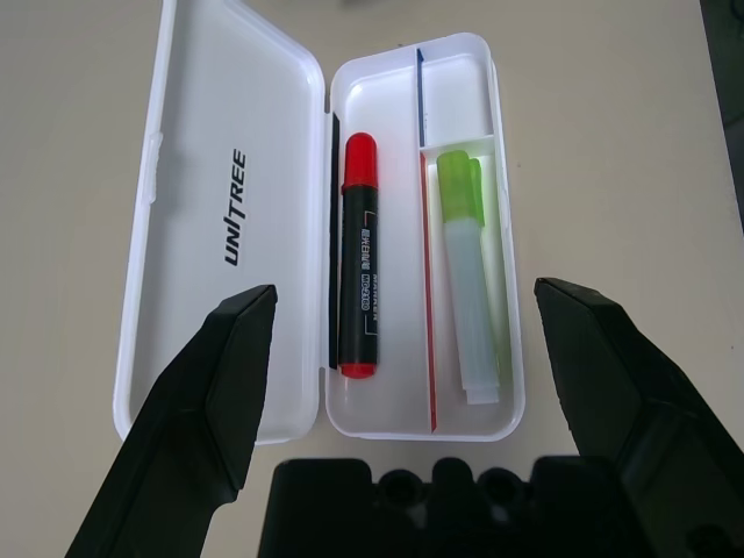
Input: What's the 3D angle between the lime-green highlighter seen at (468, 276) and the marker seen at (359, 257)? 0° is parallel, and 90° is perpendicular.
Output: 8°
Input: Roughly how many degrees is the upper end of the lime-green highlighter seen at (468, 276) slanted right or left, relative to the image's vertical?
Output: left by 6°
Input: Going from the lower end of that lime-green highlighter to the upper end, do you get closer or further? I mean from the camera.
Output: further
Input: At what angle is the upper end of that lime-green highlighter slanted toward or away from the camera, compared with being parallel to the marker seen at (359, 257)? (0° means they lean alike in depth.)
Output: toward by 8°
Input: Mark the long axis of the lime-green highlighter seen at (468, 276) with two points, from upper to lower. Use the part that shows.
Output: (454, 151) and (480, 403)
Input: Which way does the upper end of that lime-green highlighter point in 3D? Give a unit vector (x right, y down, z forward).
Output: [-0.07, -0.98, 0.17]
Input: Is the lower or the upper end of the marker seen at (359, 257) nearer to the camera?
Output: lower
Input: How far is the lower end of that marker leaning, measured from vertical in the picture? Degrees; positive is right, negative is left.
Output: -1
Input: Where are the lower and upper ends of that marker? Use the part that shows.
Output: (357, 378) and (361, 133)
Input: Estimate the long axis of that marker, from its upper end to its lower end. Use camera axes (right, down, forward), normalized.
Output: [-0.01, 0.96, -0.29]
